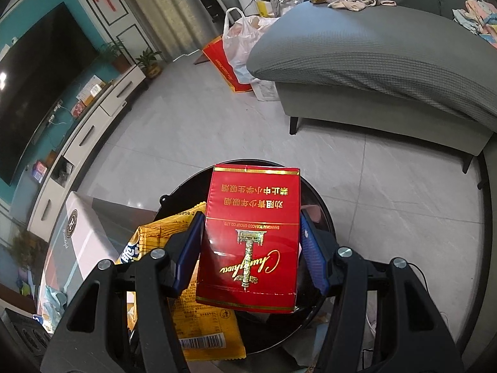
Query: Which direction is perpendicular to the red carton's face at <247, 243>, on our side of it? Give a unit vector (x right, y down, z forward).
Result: x=-0.10, y=-0.38, z=-0.92
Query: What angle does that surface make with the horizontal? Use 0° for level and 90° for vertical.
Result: 16°
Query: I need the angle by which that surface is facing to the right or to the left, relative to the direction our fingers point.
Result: 7° to the left
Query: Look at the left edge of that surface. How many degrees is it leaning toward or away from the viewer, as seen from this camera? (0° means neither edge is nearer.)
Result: 6° away from the viewer
